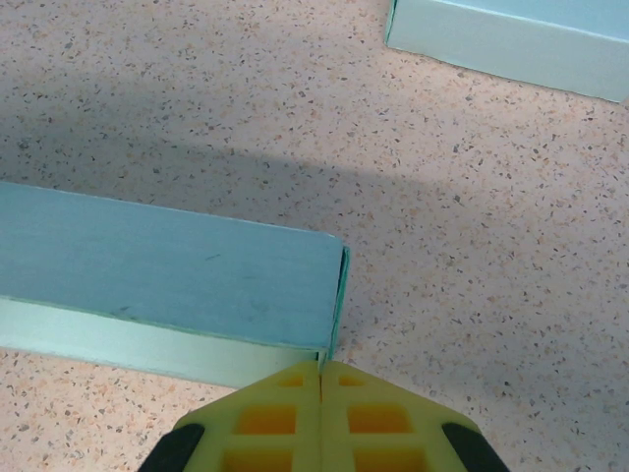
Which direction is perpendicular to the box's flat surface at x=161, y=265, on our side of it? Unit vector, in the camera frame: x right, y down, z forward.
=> (0.09, -0.72, -0.68)
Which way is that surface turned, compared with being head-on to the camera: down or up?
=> up
